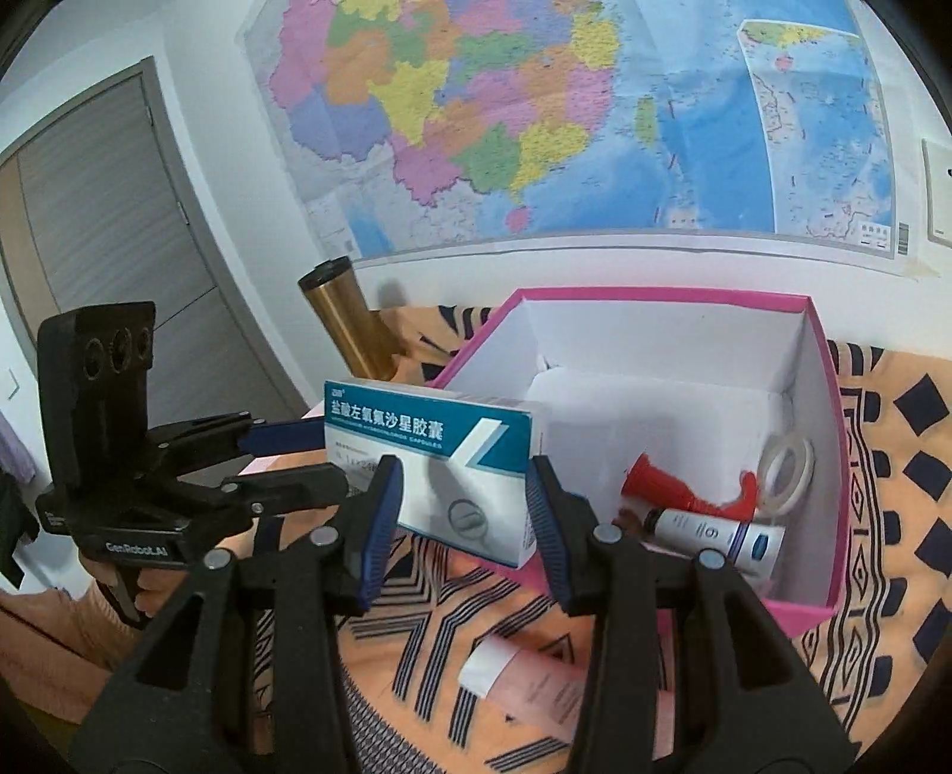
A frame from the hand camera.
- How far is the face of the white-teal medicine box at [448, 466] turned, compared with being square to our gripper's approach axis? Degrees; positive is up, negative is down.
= 15
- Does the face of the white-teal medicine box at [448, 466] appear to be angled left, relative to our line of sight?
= Yes
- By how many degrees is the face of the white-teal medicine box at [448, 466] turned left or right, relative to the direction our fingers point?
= 31° left
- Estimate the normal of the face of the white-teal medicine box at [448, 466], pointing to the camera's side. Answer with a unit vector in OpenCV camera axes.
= (-0.47, 0.03, -0.88)
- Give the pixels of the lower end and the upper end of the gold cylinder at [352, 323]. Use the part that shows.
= [387, 381] and [319, 264]
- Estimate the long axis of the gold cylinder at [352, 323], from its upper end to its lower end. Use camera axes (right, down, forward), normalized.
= (0.29, 0.69, 0.67)
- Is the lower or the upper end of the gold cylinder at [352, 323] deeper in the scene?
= Lower
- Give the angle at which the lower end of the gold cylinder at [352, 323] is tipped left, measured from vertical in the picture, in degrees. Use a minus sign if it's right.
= -30
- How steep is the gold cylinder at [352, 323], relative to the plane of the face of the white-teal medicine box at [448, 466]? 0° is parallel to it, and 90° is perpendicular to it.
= 45°
